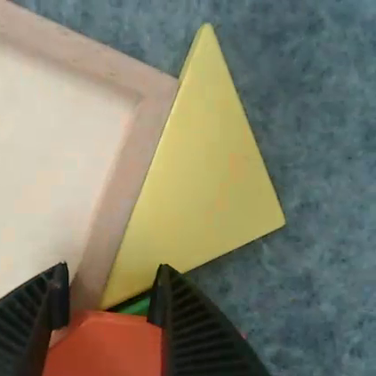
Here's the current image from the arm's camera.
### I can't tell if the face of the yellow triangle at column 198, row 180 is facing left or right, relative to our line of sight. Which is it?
Right.

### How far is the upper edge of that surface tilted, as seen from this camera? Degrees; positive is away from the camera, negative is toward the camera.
1

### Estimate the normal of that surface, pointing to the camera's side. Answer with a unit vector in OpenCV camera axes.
(0.32, 0.01, -0.95)

